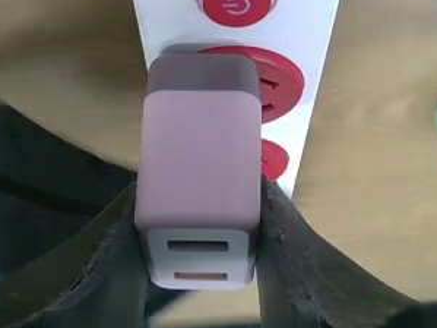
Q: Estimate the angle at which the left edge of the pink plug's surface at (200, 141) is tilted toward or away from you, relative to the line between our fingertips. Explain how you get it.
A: Normal (right, down, forward): [-0.06, -0.41, -0.91]
Line between the fingertips: [1.00, -0.01, -0.02]
Result: away from me by 2°
